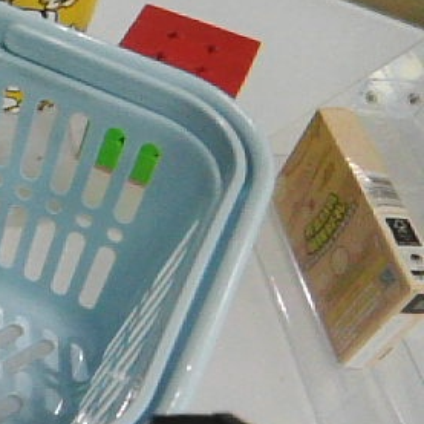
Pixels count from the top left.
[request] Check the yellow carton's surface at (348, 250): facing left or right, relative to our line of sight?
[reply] left
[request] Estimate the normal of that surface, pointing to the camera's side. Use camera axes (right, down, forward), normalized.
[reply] x=-0.90, y=-0.06, z=-0.42
